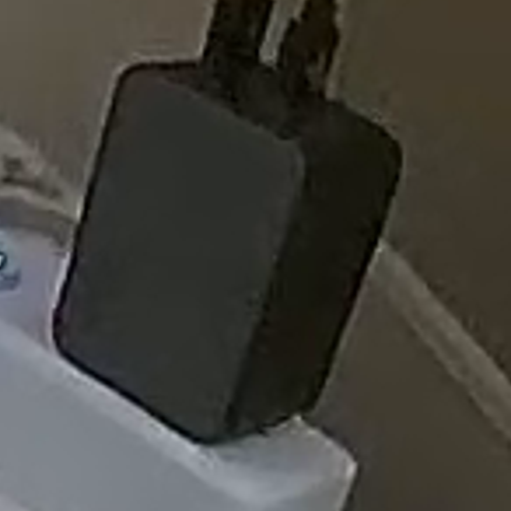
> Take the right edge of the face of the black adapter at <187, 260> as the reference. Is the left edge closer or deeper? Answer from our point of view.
deeper
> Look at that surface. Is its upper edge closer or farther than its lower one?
closer
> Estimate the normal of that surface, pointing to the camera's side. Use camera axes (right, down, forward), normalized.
(-0.48, 0.15, -0.86)
